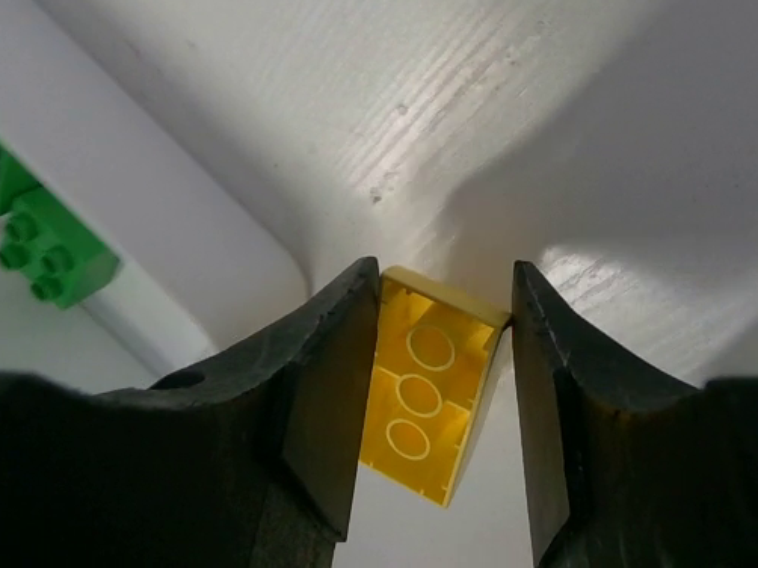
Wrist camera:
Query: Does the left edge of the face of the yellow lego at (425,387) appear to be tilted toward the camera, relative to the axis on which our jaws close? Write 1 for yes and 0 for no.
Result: 0
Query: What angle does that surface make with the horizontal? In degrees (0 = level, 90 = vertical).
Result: 11 degrees.
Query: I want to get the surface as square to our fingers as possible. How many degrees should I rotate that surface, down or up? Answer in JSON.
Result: {"turn": "down", "degrees": 37}
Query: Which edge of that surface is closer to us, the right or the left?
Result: Right.
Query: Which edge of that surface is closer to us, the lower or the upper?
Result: Upper.
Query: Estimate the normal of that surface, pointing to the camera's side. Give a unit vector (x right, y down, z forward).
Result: (-0.39, 0.34, -0.85)
